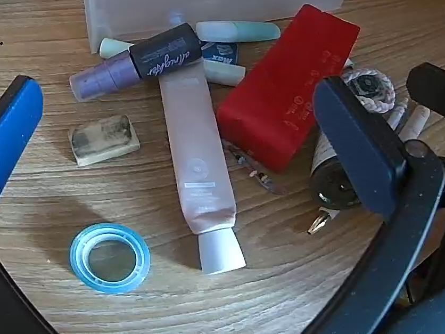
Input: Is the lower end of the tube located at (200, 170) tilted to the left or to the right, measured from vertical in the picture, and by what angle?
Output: 13 degrees right
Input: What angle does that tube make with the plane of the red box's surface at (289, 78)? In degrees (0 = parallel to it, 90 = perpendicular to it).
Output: 1 degree
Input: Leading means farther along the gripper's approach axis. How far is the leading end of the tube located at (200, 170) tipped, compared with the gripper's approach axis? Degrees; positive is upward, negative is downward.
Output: 21
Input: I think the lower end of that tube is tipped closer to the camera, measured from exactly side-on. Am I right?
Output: yes
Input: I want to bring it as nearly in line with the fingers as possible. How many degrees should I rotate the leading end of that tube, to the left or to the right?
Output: turn it 9 degrees right
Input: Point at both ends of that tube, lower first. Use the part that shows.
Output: (224, 272) and (178, 65)
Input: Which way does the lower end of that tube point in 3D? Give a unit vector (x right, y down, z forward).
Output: x=0.24, y=0.91, z=-0.35
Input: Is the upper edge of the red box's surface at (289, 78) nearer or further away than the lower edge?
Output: further away
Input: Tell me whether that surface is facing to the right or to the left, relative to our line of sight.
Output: right
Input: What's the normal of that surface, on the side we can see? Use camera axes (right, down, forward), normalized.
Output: x=0.12, y=-0.36, z=-0.93
